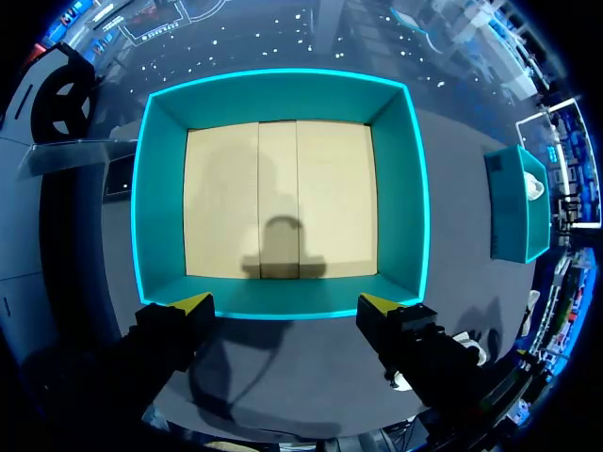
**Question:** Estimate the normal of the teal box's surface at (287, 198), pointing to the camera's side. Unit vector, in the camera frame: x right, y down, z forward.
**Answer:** [0.07, 0.03, -1.00]

